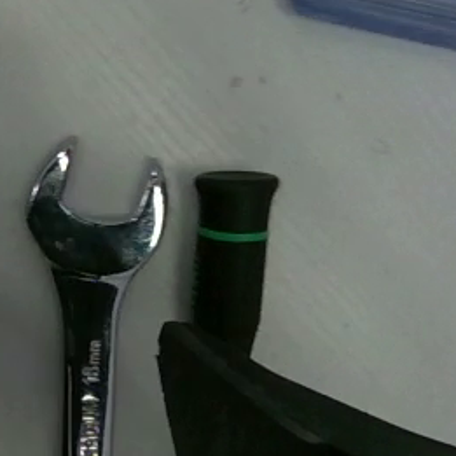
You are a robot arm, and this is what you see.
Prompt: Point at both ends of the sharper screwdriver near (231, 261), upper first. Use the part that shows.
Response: (237, 171) and (225, 351)

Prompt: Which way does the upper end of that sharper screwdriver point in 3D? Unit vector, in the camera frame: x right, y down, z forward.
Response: (0.06, -0.97, -0.24)

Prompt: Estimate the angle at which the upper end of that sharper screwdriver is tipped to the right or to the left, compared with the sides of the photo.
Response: 4° right

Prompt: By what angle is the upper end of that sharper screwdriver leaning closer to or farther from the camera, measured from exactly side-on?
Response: 17° closer

